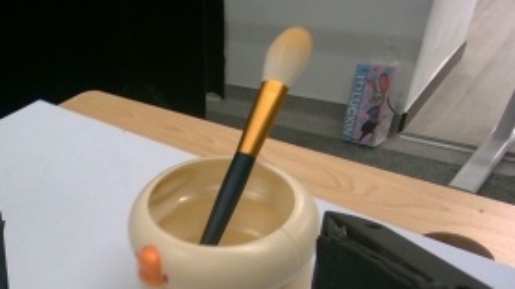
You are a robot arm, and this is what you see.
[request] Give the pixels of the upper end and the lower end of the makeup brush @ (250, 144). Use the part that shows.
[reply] (300, 27) and (207, 246)
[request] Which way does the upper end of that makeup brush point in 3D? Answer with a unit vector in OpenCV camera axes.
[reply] (0.35, -0.91, 0.24)
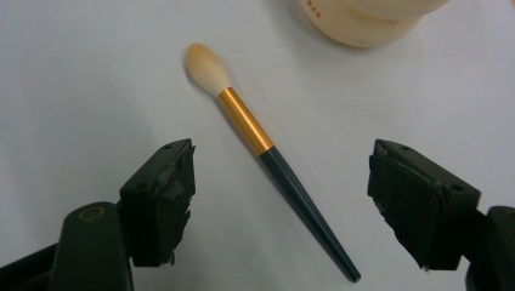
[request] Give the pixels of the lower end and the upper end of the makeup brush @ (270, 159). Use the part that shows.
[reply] (357, 281) and (190, 46)
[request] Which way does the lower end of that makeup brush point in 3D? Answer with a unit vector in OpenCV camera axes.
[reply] (0.58, 0.81, 0.04)
